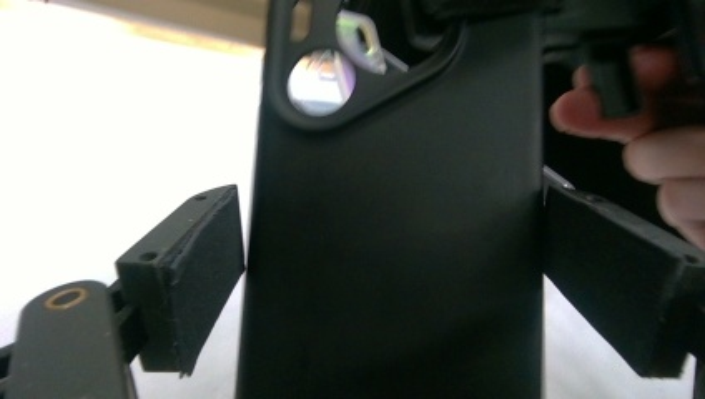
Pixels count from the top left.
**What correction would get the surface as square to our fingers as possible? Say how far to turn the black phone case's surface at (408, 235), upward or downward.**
turn it 37° down

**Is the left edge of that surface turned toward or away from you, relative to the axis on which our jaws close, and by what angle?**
1° away

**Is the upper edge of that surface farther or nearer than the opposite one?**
farther

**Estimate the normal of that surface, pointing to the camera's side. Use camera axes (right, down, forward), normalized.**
(-0.01, -0.33, -0.95)

